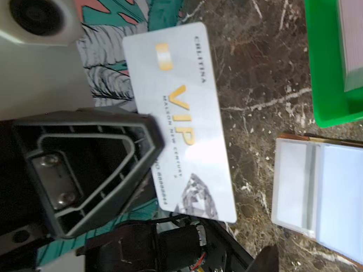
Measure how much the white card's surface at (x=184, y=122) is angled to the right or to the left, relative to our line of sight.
left by 53 deg

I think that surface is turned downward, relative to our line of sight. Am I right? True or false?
true

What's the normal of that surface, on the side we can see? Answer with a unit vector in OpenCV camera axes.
(-0.78, 0.25, -0.57)

